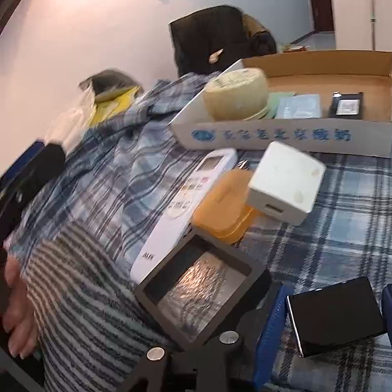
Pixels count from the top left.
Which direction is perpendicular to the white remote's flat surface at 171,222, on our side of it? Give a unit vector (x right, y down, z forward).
x=-0.54, y=-0.68, z=-0.51
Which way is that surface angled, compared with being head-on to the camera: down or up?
Up.
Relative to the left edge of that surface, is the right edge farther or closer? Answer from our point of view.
Closer.
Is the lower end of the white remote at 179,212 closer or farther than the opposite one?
Closer.
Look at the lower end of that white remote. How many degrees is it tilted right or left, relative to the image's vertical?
Left by 35°.
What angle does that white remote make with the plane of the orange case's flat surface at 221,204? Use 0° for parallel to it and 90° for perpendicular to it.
1°.
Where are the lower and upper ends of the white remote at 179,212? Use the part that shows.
135,283 and 230,146
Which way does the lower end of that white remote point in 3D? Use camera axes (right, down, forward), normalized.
x=-0.56, y=0.73, z=-0.39
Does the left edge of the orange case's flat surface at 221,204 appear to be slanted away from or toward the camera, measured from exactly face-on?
Away.
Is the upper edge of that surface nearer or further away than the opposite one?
Further away.
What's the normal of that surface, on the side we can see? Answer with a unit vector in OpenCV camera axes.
x=-0.47, y=-0.65, z=-0.60
